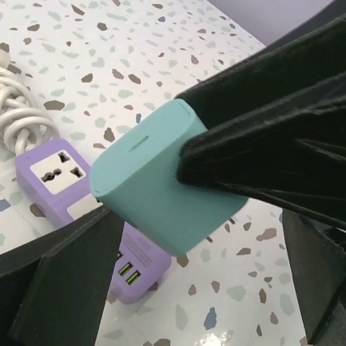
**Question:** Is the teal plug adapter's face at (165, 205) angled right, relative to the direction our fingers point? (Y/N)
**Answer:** Y

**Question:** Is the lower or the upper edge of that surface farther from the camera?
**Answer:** the lower edge

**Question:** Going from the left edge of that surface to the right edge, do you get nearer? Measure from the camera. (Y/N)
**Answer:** N

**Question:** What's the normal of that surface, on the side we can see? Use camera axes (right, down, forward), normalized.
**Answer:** x=0.20, y=0.39, z=-0.90

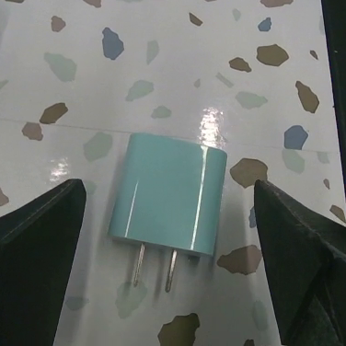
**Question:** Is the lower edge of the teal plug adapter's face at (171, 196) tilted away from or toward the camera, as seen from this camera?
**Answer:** toward the camera

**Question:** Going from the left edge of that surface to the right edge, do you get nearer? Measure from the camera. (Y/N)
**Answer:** N

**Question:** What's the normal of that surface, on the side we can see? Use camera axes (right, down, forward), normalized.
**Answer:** x=0.19, y=-0.21, z=-0.96

